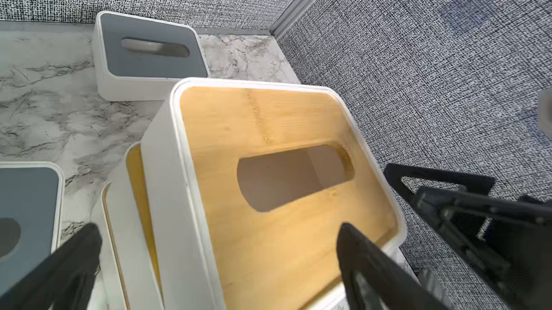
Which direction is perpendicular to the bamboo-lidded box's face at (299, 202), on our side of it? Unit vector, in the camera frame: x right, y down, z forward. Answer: (0.66, -0.33, -0.68)
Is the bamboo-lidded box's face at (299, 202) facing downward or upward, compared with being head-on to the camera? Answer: Upward.
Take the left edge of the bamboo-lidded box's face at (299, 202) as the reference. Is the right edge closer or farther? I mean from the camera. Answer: Farther.
